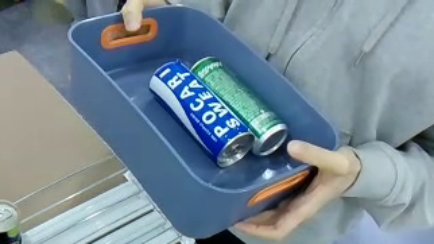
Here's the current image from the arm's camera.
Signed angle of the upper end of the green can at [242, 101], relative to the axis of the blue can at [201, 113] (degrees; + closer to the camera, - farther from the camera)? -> 1
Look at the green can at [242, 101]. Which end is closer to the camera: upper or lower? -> lower
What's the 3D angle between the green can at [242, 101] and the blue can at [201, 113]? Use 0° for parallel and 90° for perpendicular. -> 2°
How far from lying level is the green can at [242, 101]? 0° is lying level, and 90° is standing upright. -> 3°
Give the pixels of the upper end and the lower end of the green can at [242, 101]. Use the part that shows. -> [199, 60] and [283, 144]
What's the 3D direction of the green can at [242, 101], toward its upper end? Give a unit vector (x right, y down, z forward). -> [-0.62, -0.67, 0.40]
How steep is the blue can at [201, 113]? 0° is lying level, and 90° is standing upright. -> 1°
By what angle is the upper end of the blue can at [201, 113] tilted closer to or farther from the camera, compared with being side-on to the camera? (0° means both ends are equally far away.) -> 28° farther
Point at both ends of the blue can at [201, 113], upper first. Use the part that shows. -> [157, 70] and [243, 157]
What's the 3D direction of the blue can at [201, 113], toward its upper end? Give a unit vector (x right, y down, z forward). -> [-0.62, -0.66, 0.43]
